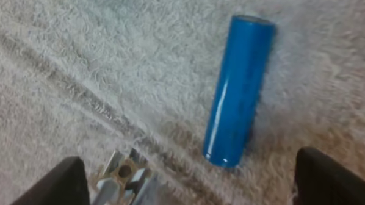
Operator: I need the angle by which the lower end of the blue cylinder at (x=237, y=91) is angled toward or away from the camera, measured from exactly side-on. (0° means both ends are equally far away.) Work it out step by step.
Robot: Ends: lower (x=219, y=165); upper (x=255, y=17)
Axis, upper to lower (right, down, forward): (-0.19, 0.92, 0.35)
Result: 17 deg away from the camera.
